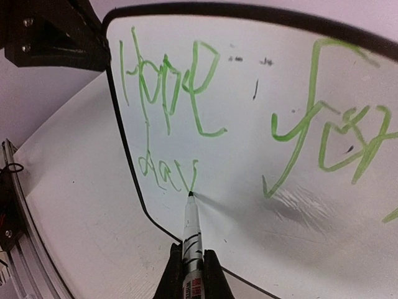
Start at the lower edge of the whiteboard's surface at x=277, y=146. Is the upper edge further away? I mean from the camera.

no

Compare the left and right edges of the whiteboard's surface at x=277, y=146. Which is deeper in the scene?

left

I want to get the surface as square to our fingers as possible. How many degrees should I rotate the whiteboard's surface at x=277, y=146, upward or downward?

turn it 12° up

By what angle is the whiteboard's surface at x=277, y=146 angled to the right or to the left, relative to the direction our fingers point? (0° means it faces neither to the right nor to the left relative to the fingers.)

36° left

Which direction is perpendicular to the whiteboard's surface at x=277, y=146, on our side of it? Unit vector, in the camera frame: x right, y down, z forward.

(-0.57, 0.51, -0.65)

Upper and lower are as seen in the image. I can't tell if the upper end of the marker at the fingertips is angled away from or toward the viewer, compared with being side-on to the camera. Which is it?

away

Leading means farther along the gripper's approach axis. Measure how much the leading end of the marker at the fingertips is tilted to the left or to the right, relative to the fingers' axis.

1° left

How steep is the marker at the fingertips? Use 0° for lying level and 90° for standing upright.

29°

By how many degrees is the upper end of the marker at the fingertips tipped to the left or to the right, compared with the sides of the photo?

1° left

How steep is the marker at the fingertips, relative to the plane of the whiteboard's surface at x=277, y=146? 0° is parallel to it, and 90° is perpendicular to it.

51°

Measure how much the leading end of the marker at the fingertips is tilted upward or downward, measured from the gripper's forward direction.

2° down

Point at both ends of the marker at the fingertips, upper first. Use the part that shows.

x=191, y=191 and x=193, y=298

